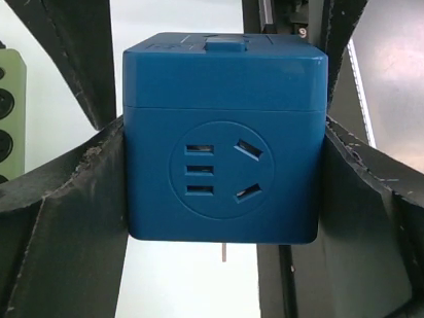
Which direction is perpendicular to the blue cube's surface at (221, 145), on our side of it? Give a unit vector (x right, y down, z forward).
(-0.09, 0.34, -0.94)
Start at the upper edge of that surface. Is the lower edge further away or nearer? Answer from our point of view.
further away
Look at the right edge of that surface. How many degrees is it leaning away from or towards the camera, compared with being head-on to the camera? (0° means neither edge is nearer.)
4 degrees towards the camera
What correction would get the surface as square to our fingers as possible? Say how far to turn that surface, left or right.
turn it 3 degrees right
